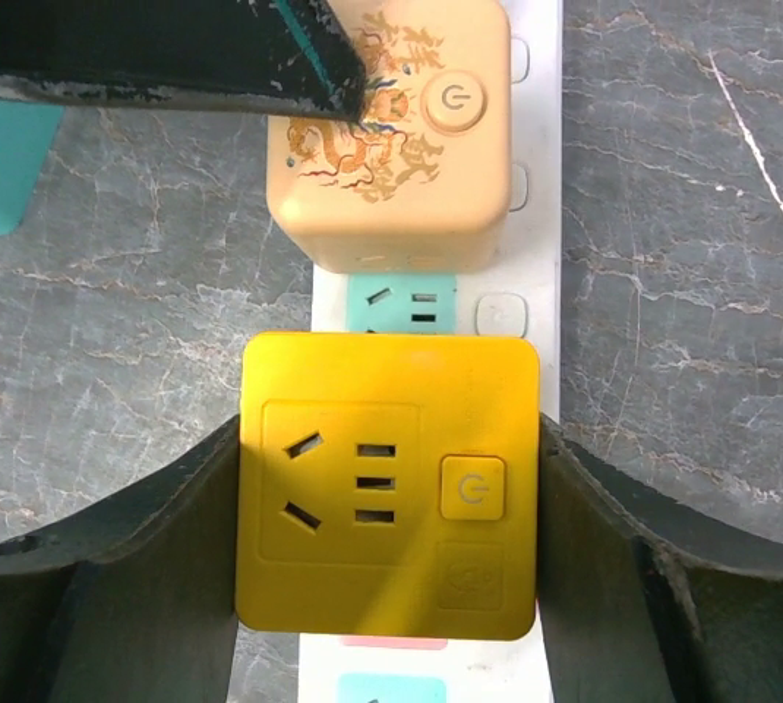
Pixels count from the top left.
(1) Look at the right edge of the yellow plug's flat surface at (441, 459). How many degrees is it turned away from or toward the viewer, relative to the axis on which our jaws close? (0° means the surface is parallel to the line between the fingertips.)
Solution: 2° toward.
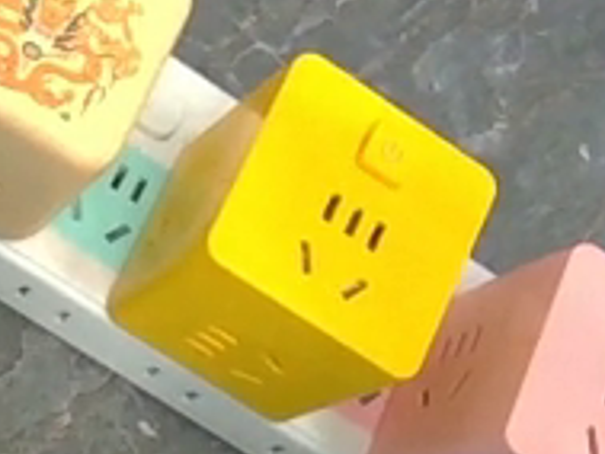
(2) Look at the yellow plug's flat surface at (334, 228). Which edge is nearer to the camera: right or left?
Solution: Left.
